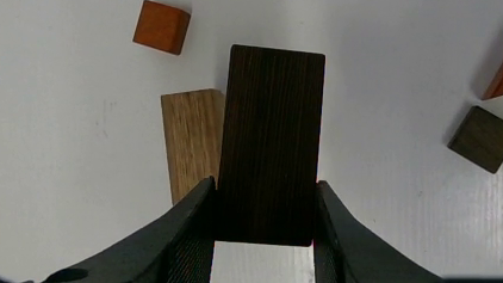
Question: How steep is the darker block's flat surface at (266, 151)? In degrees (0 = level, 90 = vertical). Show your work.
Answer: Normal (right, down, forward): [-0.03, -0.10, -0.99]
Up: [-0.27, 0.04, -0.96]
Result: 16 degrees

